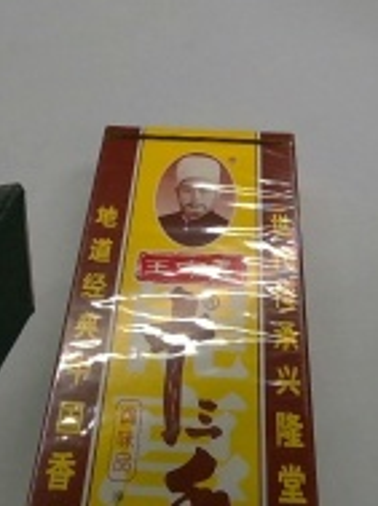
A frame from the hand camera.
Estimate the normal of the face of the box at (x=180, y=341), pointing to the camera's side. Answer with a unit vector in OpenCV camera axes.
[0.03, -0.56, -0.83]
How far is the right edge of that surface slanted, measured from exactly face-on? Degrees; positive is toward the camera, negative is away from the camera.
-1
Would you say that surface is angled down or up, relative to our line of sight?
up
